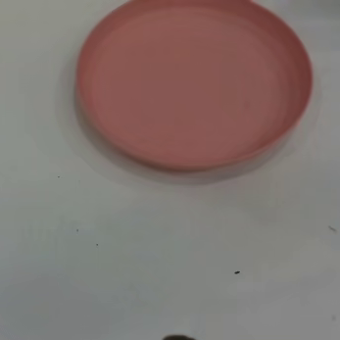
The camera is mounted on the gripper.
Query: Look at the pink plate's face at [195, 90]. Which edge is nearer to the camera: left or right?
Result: left
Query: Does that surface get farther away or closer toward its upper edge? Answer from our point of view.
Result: farther away
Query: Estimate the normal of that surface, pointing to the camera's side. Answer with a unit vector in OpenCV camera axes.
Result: [0.10, -0.55, -0.83]
